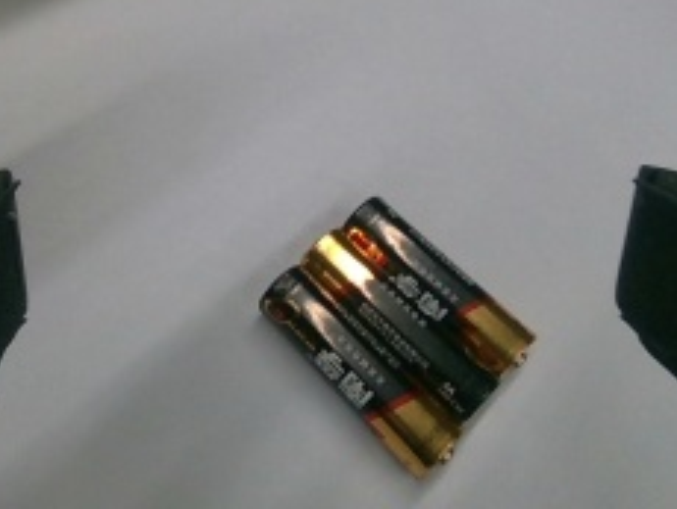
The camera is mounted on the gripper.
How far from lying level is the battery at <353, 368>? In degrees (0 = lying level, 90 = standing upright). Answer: 0 degrees
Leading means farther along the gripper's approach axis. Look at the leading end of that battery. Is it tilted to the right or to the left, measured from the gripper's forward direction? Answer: Left
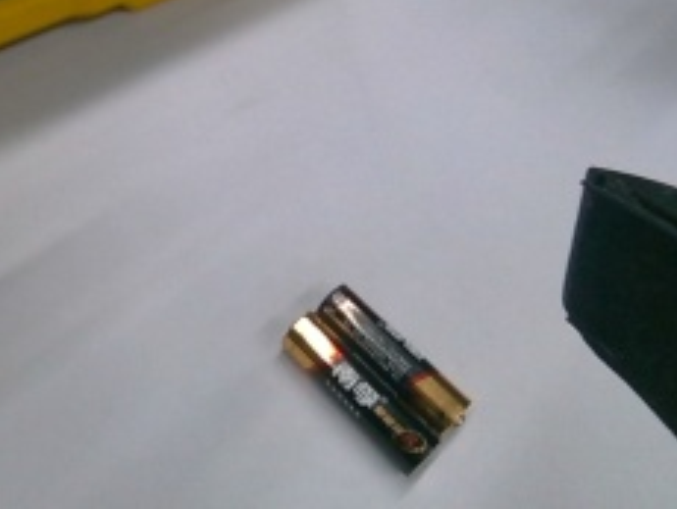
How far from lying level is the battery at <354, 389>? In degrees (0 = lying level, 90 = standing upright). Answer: 2 degrees
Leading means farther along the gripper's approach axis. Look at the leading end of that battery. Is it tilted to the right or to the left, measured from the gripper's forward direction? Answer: Left
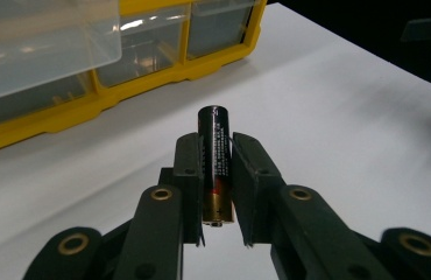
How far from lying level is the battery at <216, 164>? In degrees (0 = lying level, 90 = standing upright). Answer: 11 degrees
